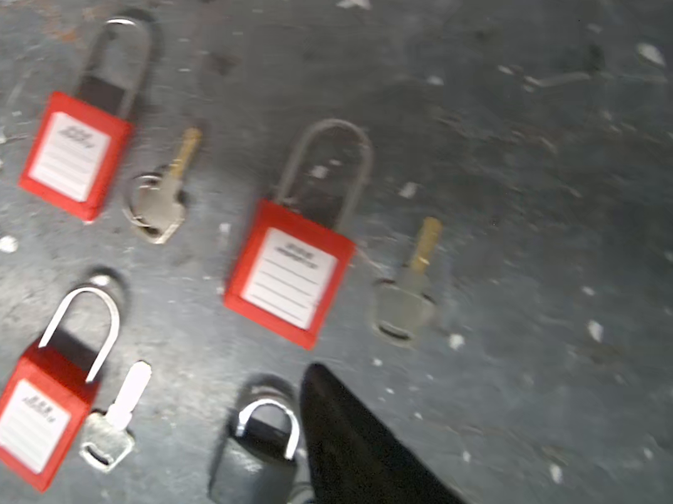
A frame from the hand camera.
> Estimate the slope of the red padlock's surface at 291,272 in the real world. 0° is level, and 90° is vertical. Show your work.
Normal (right, down, forward): (0.24, 0.20, -0.95)
Up: (0.24, 0.21, -0.95)
Result: 1 degree
